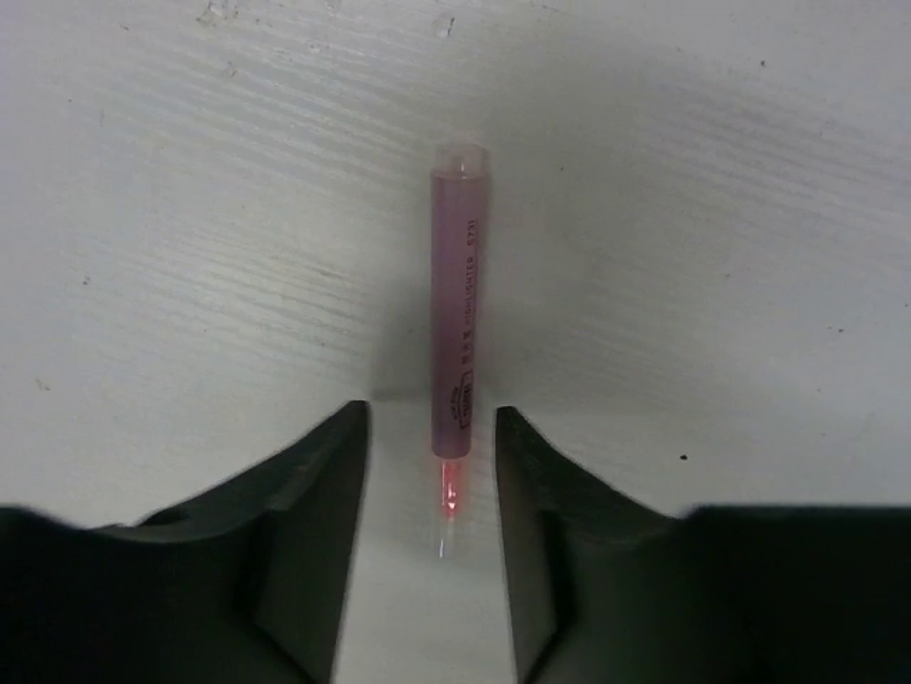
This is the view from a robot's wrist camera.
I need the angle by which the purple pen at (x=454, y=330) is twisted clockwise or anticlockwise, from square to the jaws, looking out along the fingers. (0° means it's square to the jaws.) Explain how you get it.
Ends: upper (x=459, y=144); lower (x=448, y=513)
Axis, lower to upper (right, down, forward): x=0.03, y=-0.90, z=-0.43
Fingers: x=0.00, y=-0.76, z=0.65
Result: clockwise by 1°
